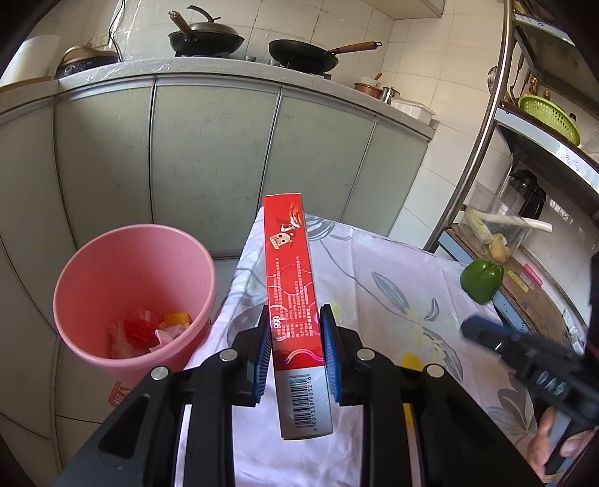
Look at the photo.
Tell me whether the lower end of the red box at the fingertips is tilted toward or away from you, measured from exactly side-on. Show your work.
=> Ends: lower 308,437; upper 279,194
Axis, upper to lower (right, down, forward): x=0.12, y=0.86, z=-0.50
Result: toward me
